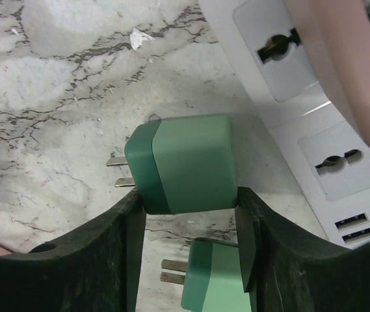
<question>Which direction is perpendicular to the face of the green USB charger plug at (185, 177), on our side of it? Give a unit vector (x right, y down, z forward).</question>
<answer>[-0.10, 0.49, -0.87]</answer>
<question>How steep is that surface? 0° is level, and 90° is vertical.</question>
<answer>4 deg</answer>
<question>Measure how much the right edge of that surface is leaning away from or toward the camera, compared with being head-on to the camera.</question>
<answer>toward by 7 deg</answer>
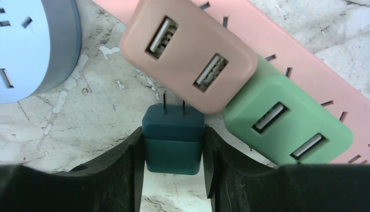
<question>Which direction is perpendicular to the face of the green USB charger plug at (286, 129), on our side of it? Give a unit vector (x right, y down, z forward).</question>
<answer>[-0.12, 0.37, -0.92]</answer>
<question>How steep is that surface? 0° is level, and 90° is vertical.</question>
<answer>2 deg</answer>
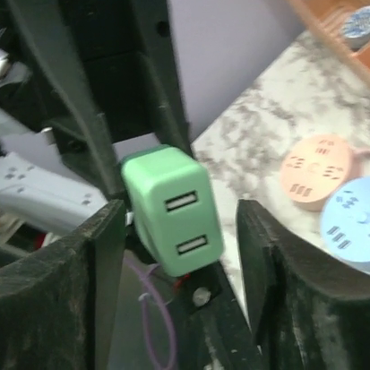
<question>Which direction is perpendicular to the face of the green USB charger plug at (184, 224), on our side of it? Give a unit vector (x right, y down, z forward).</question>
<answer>[0.22, 0.36, -0.91]</answer>
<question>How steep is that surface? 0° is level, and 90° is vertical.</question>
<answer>79 deg</answer>
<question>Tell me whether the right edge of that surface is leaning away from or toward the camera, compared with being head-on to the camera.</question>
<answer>away</answer>
